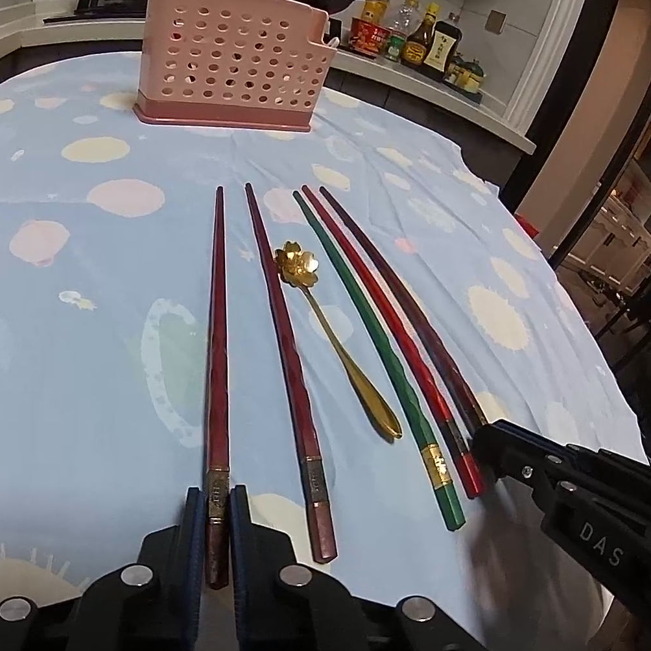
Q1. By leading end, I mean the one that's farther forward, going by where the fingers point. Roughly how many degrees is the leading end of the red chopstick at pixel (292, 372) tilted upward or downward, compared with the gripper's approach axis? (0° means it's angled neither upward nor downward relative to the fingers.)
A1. 44 degrees up

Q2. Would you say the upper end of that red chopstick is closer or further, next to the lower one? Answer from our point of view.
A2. further

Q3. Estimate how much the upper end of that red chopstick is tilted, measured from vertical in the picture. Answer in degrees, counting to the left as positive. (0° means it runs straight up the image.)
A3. 12

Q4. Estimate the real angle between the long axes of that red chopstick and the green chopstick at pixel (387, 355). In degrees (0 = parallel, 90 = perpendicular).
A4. 7 degrees

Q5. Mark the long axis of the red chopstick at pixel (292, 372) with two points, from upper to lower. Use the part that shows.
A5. (246, 184) and (325, 562)

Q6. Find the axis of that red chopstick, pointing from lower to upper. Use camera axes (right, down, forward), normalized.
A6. (-0.23, -0.76, 0.61)

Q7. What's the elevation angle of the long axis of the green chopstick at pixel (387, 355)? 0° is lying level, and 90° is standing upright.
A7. 1 degree

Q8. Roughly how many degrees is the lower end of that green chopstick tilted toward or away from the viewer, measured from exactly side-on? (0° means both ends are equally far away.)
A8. 34 degrees toward

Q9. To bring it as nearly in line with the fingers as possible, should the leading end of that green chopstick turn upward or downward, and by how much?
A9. turn it 44 degrees down

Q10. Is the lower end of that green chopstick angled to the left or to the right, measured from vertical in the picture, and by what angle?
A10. 26 degrees right

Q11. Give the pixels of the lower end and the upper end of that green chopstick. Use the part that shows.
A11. (457, 529) and (294, 191)

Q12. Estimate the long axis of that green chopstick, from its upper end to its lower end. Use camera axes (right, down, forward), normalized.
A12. (0.34, 0.76, -0.56)

